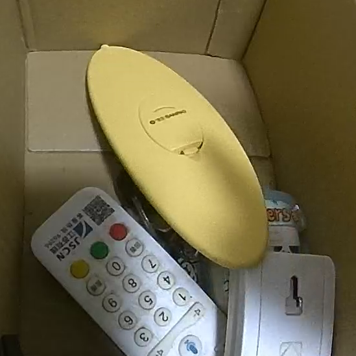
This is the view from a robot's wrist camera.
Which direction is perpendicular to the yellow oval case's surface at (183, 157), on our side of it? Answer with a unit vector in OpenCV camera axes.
x=0.04, y=-0.58, z=-0.81
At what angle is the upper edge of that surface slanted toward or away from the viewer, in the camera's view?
Away from the viewer by 38°.
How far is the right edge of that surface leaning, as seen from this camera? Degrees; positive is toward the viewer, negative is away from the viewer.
-3
